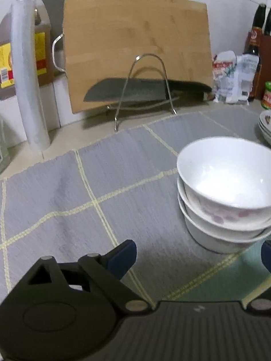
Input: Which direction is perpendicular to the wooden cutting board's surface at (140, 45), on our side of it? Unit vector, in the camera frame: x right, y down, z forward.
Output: [0.40, 0.27, -0.87]
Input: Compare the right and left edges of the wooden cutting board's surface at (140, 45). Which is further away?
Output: the right edge
